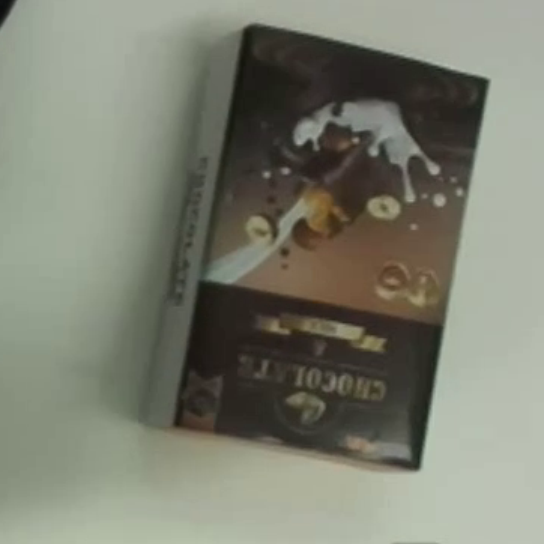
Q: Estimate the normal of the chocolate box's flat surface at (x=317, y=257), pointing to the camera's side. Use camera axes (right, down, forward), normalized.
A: x=0.43, y=-0.10, z=-0.90
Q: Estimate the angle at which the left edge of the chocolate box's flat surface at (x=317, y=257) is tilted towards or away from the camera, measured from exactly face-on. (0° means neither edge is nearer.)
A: towards by 28 degrees
